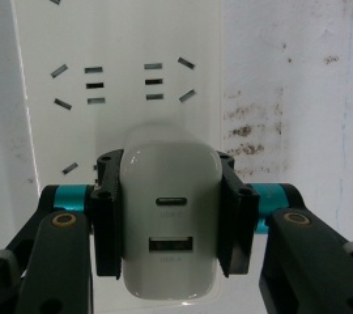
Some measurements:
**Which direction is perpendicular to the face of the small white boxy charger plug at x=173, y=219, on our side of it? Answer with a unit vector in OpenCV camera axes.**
[0.17, 0.22, -0.96]

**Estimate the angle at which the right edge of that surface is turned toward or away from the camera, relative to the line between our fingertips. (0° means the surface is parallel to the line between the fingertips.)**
1 degree away

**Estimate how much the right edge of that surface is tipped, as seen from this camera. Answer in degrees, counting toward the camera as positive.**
-10

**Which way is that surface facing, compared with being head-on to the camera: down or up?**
Down

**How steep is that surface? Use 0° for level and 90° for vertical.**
3 degrees

